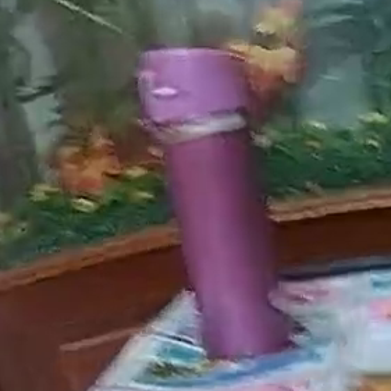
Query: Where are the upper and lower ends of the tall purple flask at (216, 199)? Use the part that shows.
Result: (186, 41) and (249, 358)
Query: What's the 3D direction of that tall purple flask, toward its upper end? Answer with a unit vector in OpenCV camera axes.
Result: x=-0.22, y=-0.97, z=-0.09
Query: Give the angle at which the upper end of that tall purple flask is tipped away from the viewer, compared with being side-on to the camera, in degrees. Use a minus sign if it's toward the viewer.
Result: -6
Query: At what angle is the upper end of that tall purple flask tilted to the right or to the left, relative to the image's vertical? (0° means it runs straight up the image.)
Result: Left by 11 degrees
